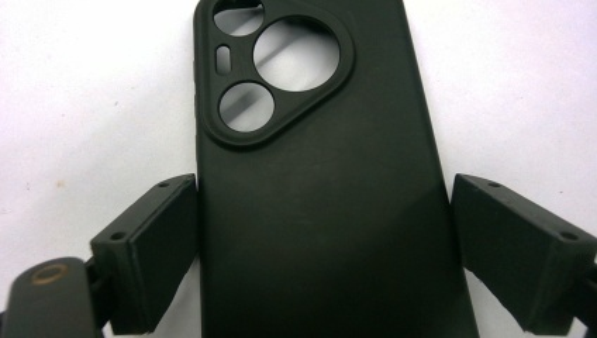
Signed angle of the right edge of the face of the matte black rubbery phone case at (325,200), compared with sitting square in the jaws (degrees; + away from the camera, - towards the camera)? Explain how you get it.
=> Normal (right, down, forward): (0.00, -0.21, -0.98)
Line between the fingertips: (1.00, 0.00, 0.00)
Result: 0
